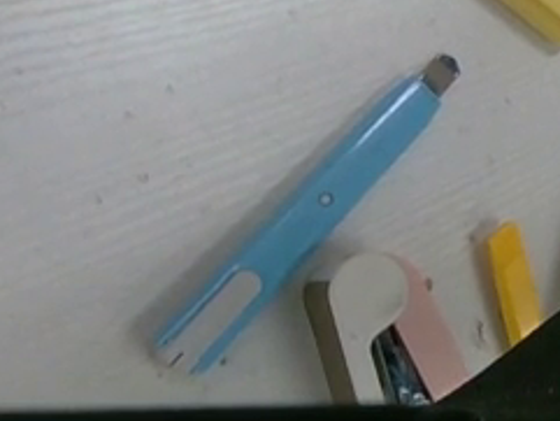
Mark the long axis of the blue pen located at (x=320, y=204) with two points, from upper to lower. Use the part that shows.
(x=452, y=59) and (x=171, y=368)
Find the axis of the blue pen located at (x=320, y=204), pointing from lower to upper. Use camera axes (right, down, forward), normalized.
(0.62, -0.73, 0.27)
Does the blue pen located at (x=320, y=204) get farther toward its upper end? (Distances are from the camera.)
yes
